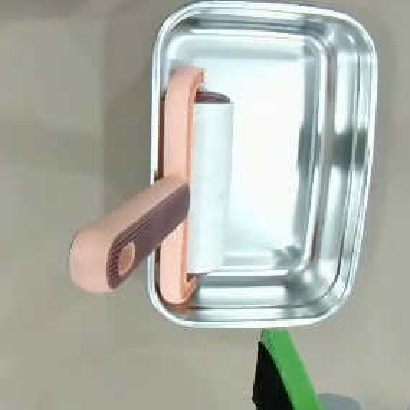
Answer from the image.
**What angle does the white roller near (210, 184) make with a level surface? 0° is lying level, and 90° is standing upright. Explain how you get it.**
Ends: lower (205, 274); upper (213, 94)
Axis, upper to lower (right, down, forward): (-0.05, 0.97, 0.22)
Up: (0.17, 0.27, -0.95)
Result: 2 deg.

